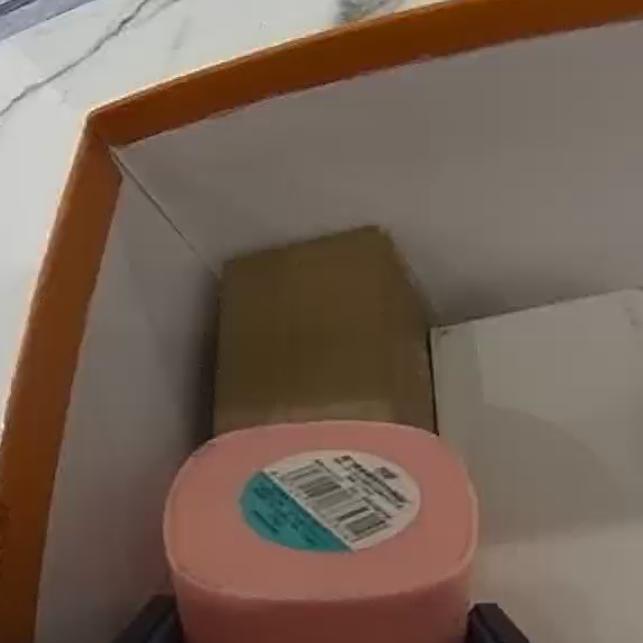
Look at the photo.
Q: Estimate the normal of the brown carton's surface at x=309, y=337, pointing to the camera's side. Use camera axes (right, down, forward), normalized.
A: (-0.29, -0.52, -0.80)
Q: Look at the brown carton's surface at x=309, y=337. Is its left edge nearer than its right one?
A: No.
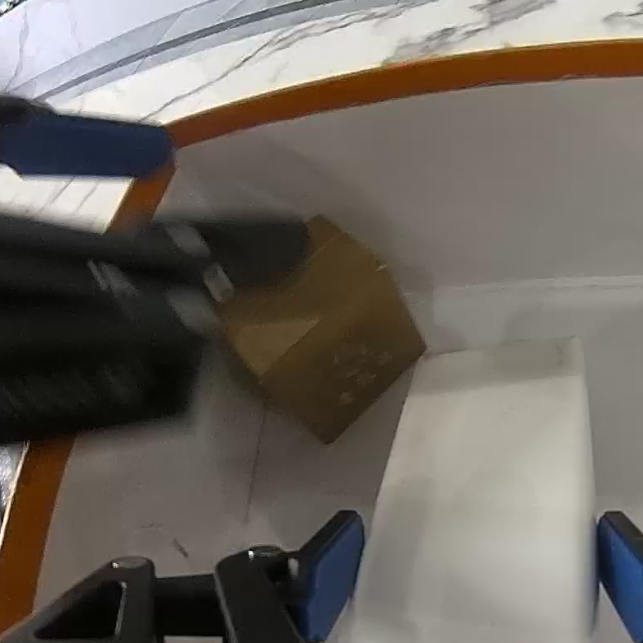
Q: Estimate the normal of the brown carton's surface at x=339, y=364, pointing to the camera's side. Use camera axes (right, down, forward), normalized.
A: (0.49, 0.48, -0.72)
